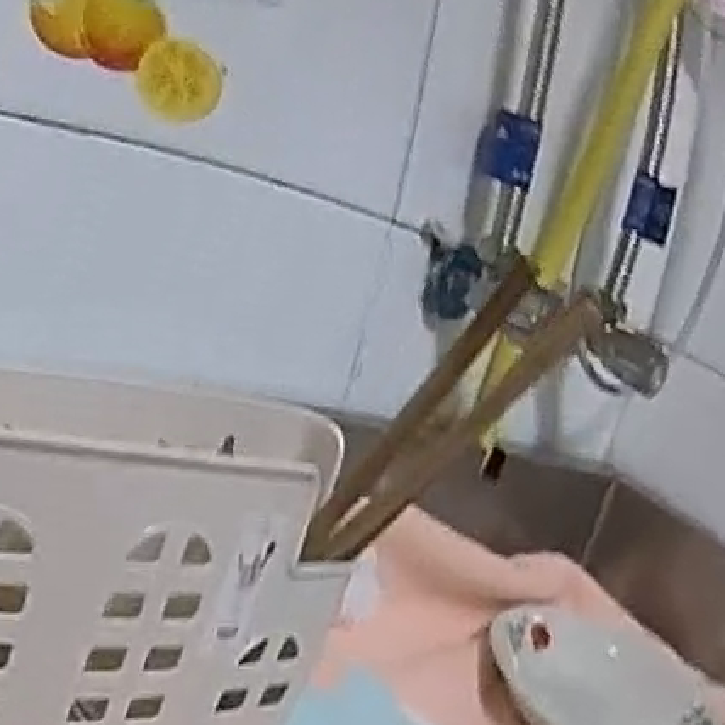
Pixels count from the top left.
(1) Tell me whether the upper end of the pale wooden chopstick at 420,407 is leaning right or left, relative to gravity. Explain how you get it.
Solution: Ends: upper 533,263; lower 300,549
Axis, lower to upper (right, down, forward): [0.54, -0.69, -0.49]
Up: [0.33, -0.93, -0.13]
Result: Right
